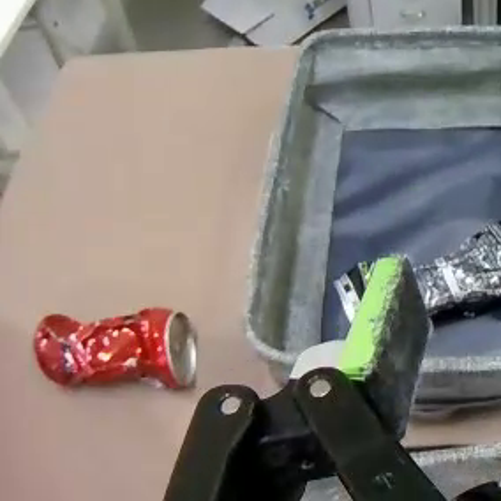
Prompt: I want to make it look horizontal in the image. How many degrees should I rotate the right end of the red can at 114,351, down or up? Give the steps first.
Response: Ends: right 196,347; left 34,352
Result: turn it down by 2°

